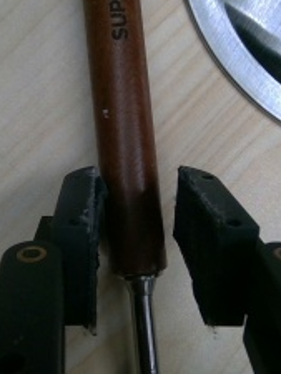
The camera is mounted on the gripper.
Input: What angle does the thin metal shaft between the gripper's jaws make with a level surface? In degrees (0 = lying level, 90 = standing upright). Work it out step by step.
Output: Ends: lower (x=147, y=373); upper (x=140, y=276)
Axis, upper to lower (right, down, forward): (0.07, 1.00, -0.05)
Up: (0.15, -0.03, -0.99)
Result: 2°
